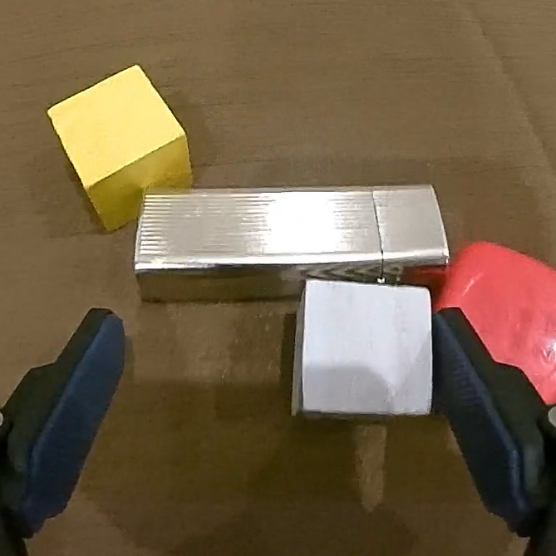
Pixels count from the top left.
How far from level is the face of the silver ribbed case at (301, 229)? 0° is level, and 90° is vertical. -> 7 degrees
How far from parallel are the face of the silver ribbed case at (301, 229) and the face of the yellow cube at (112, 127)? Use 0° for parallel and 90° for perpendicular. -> 9 degrees
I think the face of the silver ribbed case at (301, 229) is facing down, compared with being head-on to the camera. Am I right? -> No
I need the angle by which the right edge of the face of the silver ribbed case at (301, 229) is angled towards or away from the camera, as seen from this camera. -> 5 degrees away from the camera
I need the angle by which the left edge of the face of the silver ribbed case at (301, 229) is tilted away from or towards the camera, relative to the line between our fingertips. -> 1 degree towards the camera
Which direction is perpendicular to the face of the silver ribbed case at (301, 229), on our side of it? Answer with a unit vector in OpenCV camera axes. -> [0.03, -0.42, -0.91]
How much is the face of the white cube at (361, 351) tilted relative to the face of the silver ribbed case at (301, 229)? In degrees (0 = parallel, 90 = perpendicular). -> 7 degrees
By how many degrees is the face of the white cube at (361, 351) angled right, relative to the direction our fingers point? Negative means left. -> 4
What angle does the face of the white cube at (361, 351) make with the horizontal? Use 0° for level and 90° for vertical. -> 1 degree
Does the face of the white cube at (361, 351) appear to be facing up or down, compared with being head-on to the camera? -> Up
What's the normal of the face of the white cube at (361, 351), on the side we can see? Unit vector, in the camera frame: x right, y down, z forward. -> [0.07, -0.31, -0.95]
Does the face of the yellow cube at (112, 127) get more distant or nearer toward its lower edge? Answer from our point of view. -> Nearer
